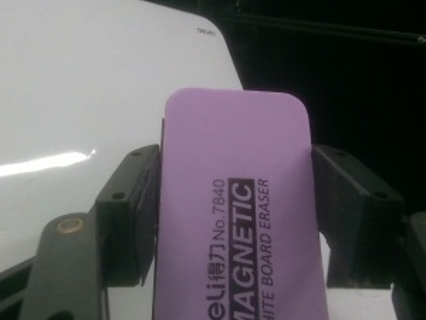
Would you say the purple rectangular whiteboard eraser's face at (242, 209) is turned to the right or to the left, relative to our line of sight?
right
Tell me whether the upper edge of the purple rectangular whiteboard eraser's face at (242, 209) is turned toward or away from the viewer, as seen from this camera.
away
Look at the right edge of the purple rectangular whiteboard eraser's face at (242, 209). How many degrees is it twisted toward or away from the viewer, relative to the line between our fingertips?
away by 3 degrees
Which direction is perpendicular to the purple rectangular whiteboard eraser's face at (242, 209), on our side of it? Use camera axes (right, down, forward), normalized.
x=0.07, y=-0.31, z=-0.95
